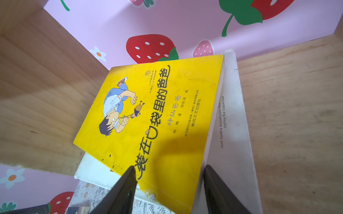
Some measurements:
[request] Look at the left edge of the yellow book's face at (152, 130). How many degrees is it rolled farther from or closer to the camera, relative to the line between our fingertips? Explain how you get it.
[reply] Normal (right, down, forward): (-0.46, -0.43, -0.78)
Line between the fingertips: (1.00, 0.00, 0.03)
Result: 28 deg farther from the camera
